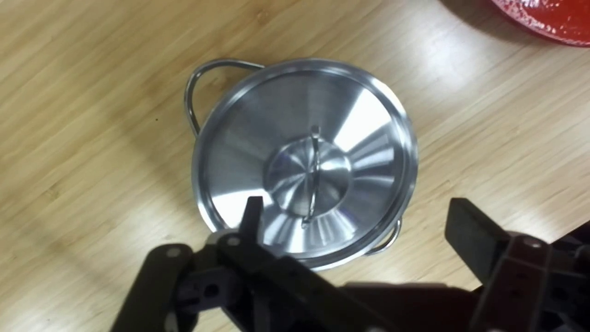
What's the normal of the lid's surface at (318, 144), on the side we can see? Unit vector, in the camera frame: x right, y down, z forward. (0.05, 0.28, -0.96)
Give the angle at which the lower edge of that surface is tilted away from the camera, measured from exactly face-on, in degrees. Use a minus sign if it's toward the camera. 13
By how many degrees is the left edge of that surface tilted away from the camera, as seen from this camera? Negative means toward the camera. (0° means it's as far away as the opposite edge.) -7
